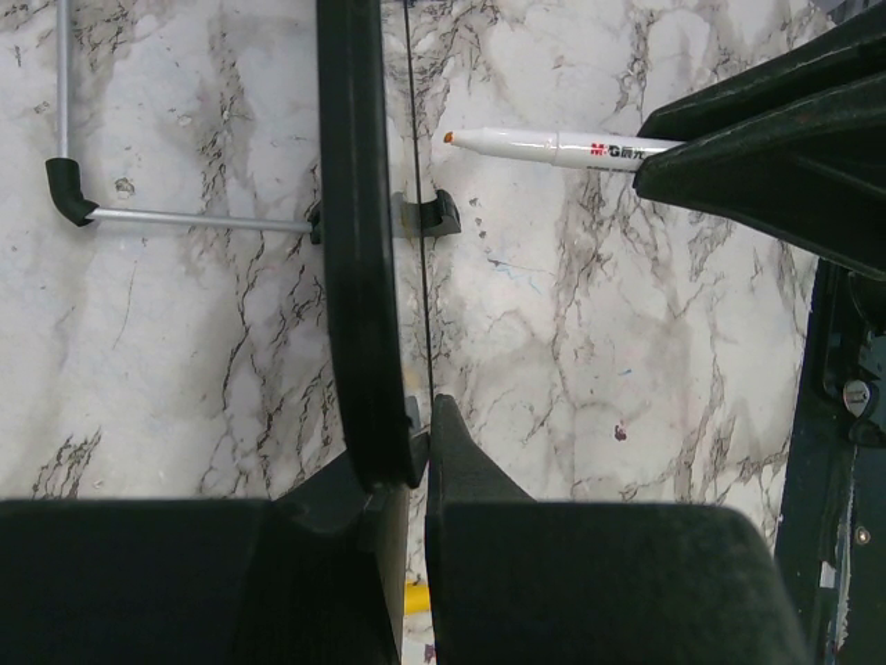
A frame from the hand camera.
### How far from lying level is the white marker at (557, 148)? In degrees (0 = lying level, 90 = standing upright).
24 degrees.

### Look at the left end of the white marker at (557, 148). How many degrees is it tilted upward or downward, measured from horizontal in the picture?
5 degrees upward.

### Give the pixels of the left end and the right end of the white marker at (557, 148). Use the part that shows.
(445, 139) and (677, 159)

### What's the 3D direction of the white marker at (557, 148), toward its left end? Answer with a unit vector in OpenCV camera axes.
[-1.00, -0.09, 0.04]

